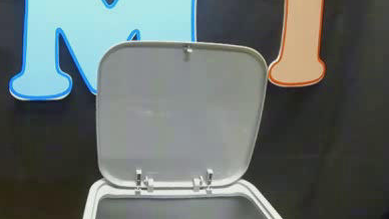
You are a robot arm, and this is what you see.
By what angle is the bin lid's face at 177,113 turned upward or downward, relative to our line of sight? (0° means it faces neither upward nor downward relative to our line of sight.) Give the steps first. Normal (right, down, forward): (0.19, 0.35, -0.92)
Result: downward by 21°
